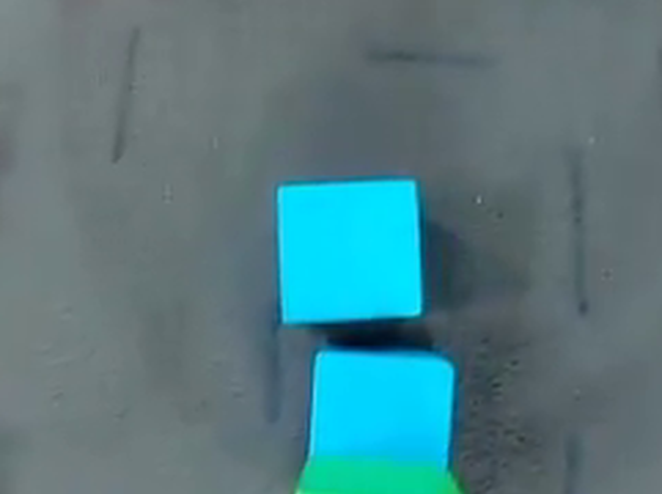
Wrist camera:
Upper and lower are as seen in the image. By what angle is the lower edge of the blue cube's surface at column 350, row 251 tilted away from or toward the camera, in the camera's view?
4 degrees toward the camera
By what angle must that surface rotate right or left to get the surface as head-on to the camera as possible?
turn it 1 degree right
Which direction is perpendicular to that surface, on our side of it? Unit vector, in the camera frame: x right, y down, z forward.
[-0.05, -0.08, -1.00]
